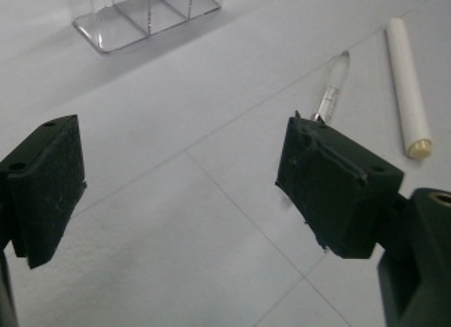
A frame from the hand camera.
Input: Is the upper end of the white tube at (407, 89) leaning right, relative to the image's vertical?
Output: no
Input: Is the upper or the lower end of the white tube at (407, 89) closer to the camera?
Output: the lower end
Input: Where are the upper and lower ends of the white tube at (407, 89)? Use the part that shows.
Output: (394, 18) and (421, 158)
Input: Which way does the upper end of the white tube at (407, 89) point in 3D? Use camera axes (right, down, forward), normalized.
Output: x=0.20, y=-0.78, z=0.59
